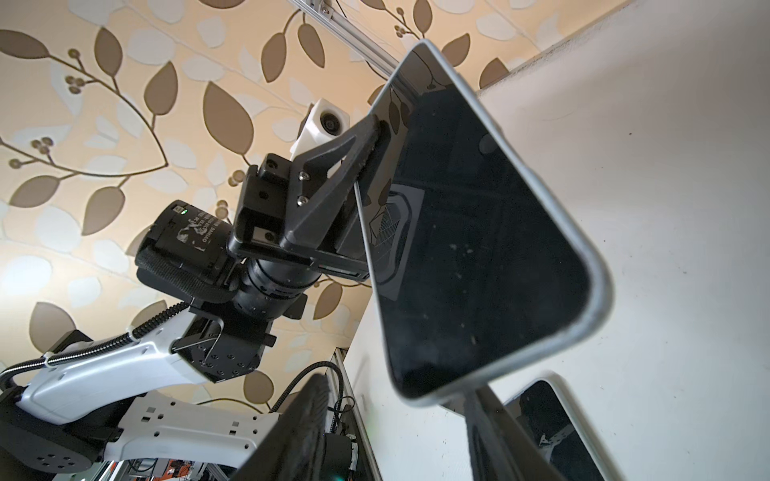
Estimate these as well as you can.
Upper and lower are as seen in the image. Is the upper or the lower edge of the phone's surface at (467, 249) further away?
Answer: Upper.
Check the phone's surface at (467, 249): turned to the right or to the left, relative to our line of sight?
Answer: Left.
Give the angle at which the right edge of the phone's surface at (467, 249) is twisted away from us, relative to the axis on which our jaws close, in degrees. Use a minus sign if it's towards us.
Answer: -50
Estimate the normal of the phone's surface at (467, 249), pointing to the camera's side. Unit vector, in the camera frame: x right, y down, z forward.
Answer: x=-0.78, y=-0.27, z=-0.57
